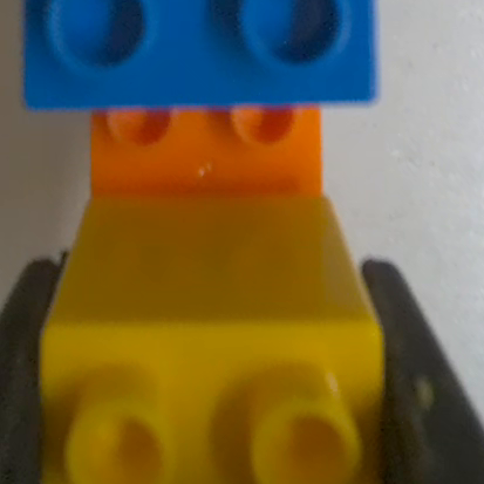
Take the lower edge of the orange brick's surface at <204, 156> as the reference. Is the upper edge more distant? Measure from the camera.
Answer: No.
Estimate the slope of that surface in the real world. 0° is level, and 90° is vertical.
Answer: 2 degrees.
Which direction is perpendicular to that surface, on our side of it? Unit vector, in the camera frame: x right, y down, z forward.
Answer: (0.02, 0.36, -0.93)
